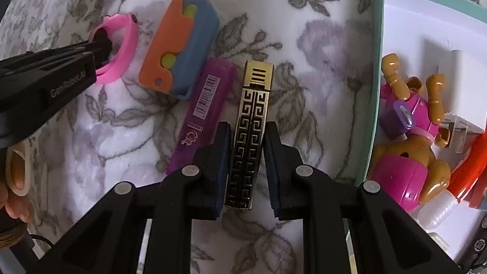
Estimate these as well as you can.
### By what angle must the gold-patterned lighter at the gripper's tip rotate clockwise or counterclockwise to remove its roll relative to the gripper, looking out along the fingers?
Turn it CCW by 10 degrees

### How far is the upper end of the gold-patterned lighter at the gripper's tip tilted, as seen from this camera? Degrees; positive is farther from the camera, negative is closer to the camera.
-3

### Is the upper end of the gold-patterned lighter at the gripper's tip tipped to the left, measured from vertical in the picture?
No

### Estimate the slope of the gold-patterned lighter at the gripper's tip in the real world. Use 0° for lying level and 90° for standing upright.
3 degrees

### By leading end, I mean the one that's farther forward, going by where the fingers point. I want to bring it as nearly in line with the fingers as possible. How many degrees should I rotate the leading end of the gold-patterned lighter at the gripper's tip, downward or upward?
Turn it down by 61 degrees

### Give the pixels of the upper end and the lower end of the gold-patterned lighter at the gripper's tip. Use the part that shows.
[259, 61] and [236, 209]

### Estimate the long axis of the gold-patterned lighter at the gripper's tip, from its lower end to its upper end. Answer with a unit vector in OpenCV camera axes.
[0.15, -0.99, -0.06]

